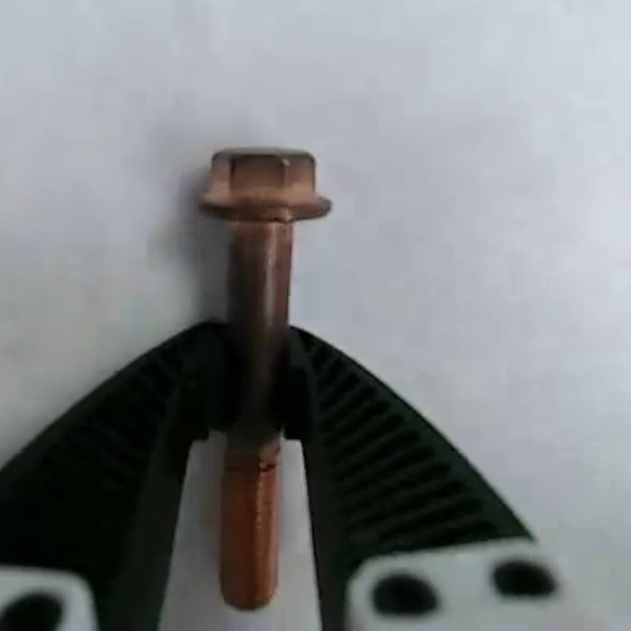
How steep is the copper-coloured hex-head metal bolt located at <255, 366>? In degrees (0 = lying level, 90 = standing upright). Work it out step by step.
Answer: Ends: upper <265, 149>; lower <245, 607>
Axis, lower to upper (right, down, forward): [0.06, -0.96, -0.27]
Up: [0.22, 0.20, -0.96]
Result: 5°
